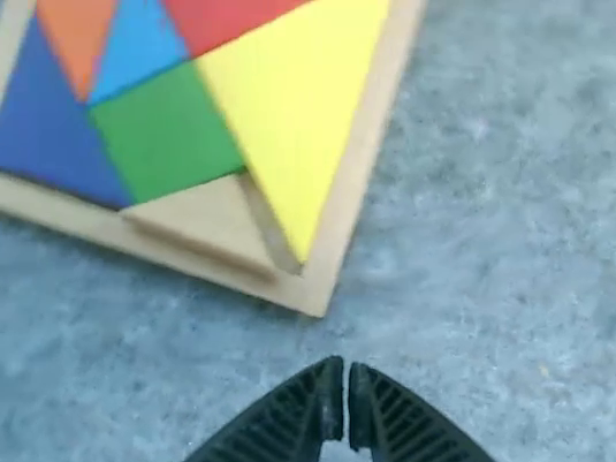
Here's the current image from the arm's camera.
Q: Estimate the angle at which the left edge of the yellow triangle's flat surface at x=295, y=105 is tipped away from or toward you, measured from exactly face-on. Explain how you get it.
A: Normal (right, down, forward): (-0.11, -0.09, -0.99)
Result: 8° away.
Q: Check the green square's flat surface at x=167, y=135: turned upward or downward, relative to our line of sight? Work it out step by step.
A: Normal (right, down, forward): (-0.13, -0.10, -0.99)
Result: Up.
